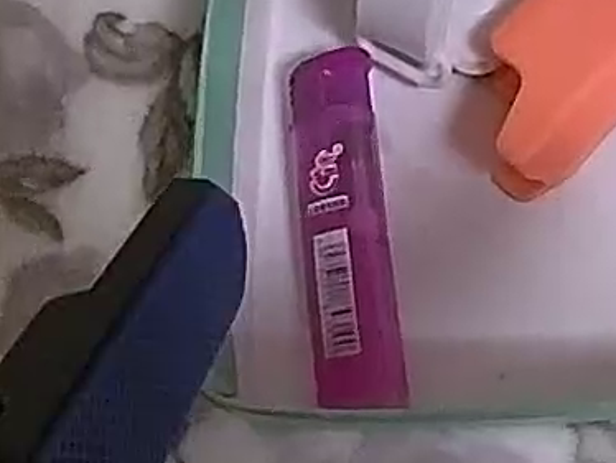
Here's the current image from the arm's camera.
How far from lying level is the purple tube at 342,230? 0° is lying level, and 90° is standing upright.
1 degree.
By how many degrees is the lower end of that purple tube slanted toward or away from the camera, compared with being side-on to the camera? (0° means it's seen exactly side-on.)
Toward the camera by 19 degrees.
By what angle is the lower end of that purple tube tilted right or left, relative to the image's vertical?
Right by 7 degrees.
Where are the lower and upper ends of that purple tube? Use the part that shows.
369,410 and 322,48
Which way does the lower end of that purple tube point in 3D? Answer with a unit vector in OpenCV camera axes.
[0.09, 0.94, -0.32]
